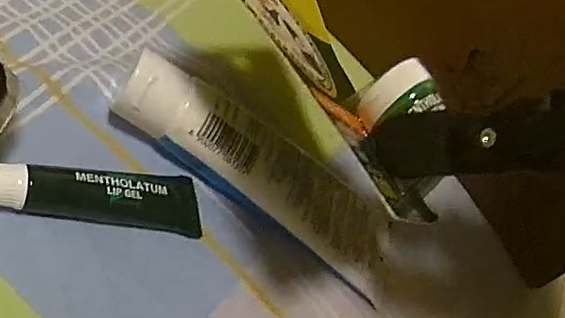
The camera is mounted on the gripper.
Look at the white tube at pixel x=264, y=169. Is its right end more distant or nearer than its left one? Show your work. Ends: right x=398, y=268; left x=122, y=80
Axis, left to right (right, down, forward): [0.75, 0.48, 0.45]
Result: more distant
